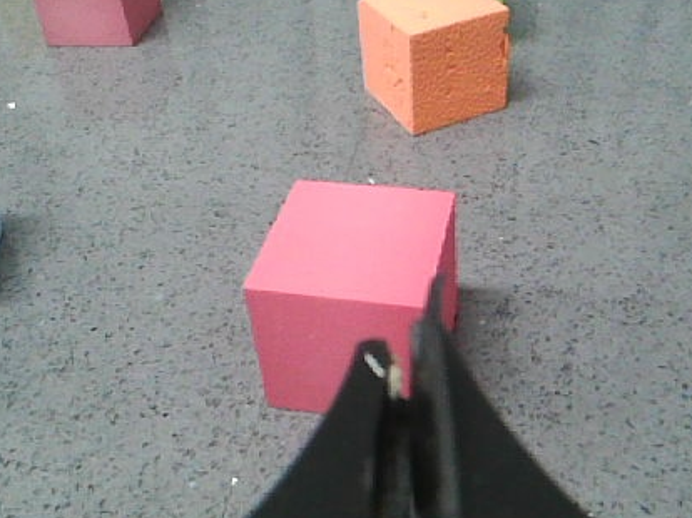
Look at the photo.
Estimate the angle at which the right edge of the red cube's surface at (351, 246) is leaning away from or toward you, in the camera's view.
7° toward me
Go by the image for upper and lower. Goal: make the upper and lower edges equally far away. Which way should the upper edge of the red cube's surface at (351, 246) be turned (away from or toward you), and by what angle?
Turn it 49° toward me
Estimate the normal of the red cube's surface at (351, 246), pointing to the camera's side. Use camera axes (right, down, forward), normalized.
[-0.09, -0.74, -0.66]
